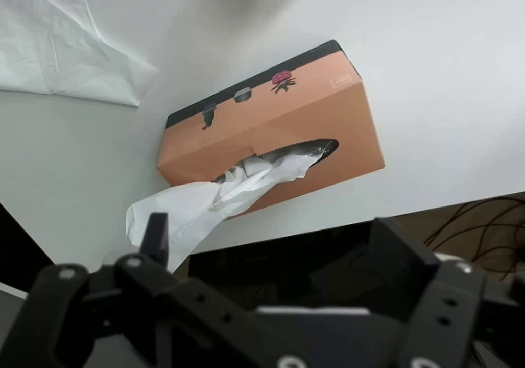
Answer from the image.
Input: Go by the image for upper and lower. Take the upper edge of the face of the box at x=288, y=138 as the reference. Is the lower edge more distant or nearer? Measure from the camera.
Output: More distant
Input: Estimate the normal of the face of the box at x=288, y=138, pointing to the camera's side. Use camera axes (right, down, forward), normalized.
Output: x=0.05, y=0.61, z=-0.79
